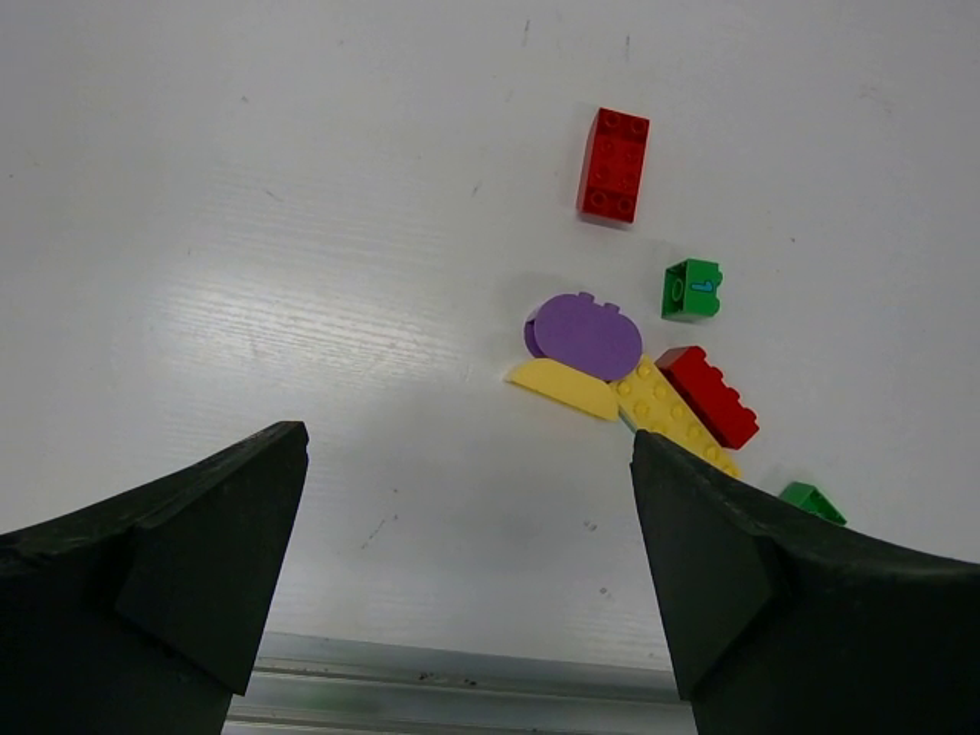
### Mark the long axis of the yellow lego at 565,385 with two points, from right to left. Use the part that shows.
620,407 and 511,363

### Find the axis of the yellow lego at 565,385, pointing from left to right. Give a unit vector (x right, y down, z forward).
x=0.92, y=0.38, z=0.11

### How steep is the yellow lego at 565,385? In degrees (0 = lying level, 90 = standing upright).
0 deg

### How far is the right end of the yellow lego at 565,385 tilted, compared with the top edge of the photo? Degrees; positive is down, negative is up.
22

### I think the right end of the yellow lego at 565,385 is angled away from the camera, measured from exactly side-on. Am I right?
yes

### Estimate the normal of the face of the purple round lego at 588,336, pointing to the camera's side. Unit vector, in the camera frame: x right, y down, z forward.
x=0.14, y=-0.03, z=-0.99

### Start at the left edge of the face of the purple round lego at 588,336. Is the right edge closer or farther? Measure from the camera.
farther

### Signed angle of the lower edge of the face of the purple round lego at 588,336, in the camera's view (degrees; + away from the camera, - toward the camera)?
-5

